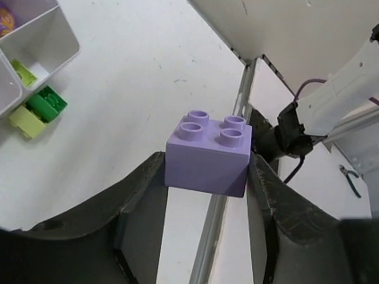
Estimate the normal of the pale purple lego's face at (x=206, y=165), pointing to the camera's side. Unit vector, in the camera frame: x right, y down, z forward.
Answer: [-0.18, 0.36, -0.92]
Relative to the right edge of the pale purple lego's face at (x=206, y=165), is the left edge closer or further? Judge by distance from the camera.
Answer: Further.
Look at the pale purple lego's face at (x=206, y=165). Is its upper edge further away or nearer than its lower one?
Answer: Nearer.
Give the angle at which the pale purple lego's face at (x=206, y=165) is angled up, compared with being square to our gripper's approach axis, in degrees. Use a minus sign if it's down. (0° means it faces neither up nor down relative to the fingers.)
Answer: 33
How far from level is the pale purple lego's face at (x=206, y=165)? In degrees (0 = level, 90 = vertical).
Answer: 71°.
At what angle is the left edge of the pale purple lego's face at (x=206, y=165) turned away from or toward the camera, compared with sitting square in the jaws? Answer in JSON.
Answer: {"direction": "away", "degrees": 5}
